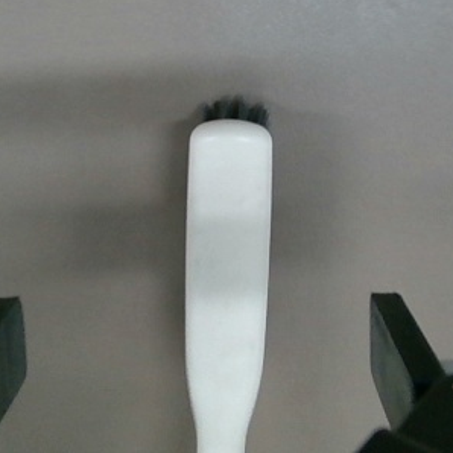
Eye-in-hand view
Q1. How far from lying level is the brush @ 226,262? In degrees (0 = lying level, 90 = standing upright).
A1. 1°

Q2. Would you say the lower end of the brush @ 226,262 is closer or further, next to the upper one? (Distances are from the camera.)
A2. further

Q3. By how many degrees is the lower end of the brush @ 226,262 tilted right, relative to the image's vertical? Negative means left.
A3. -2

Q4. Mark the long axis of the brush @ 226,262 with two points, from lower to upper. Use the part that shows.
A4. 219,452 and 231,97

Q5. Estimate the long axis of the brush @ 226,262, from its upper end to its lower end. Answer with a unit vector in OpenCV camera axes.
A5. [-0.03, 0.95, 0.32]

